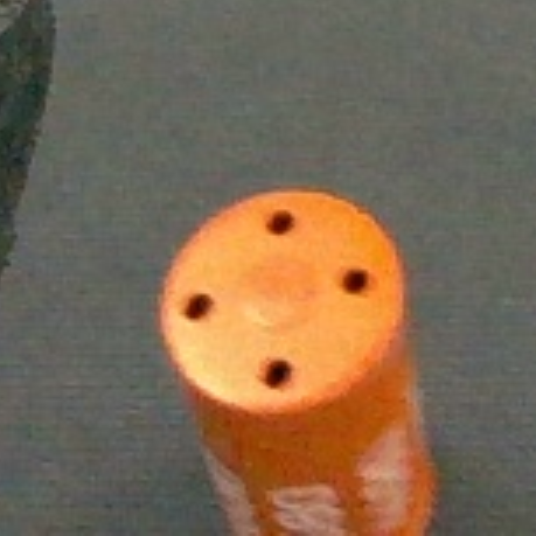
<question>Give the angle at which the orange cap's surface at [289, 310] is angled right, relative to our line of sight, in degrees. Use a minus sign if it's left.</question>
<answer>-8</answer>
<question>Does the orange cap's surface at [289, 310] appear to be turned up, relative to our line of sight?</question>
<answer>Yes.</answer>
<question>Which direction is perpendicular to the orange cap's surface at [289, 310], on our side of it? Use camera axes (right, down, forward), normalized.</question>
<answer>x=-0.13, y=-0.55, z=-0.83</answer>
